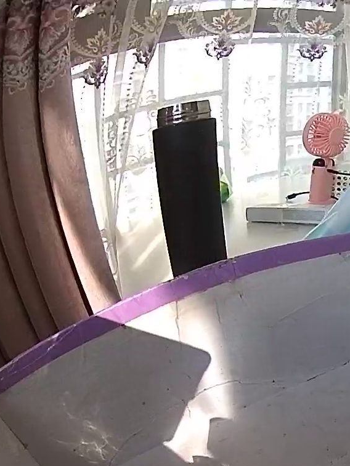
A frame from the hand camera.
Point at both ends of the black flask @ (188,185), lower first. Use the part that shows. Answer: (199,270) and (184,102)
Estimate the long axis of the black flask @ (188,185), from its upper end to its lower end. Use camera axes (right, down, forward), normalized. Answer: x=0.19, y=0.95, z=0.25
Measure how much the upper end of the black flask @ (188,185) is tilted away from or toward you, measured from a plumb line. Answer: away by 2°
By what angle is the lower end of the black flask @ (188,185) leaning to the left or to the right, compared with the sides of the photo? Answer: right by 5°
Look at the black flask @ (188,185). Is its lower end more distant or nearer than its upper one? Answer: more distant
